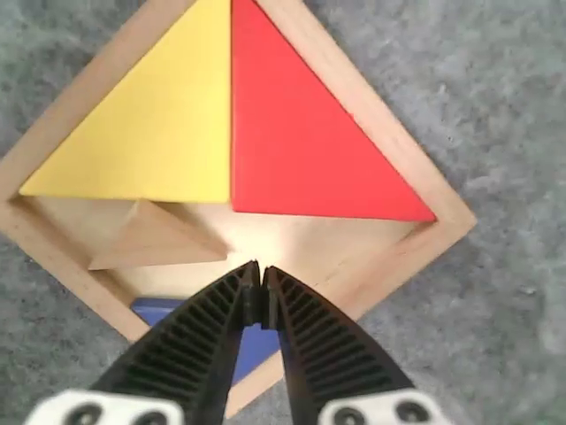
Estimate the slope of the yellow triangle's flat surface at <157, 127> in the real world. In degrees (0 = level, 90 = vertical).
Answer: 2 degrees
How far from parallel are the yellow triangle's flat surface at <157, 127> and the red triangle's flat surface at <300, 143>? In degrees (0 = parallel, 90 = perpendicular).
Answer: 2 degrees
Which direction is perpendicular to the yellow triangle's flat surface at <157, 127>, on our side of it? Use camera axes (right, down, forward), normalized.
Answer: [-0.01, 0.22, -0.98]
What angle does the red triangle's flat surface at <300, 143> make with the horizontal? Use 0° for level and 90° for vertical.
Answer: 3 degrees
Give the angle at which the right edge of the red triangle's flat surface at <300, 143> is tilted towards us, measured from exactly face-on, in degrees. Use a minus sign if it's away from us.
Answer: -5
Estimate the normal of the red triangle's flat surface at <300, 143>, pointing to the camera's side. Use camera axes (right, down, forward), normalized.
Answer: [0.04, 0.22, -0.98]
